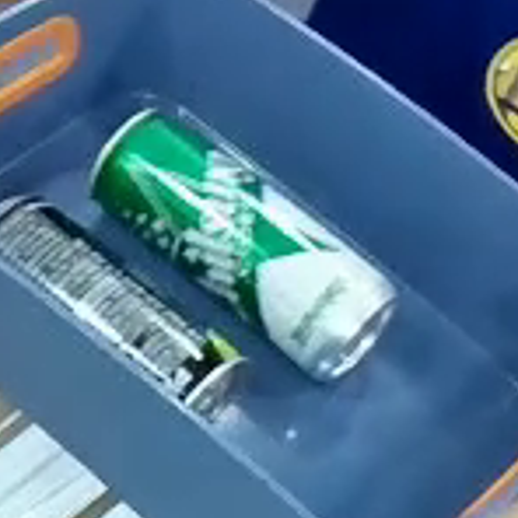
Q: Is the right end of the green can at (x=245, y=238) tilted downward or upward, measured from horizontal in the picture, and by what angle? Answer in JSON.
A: {"direction": "down", "degrees": 39}
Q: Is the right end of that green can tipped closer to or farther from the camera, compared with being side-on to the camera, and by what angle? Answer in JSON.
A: {"direction": "closer", "degrees": 19}
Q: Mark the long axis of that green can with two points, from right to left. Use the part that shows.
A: (x=372, y=344) and (x=114, y=136)
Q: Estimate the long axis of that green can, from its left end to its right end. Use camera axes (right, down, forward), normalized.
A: [0.73, 0.61, -0.31]
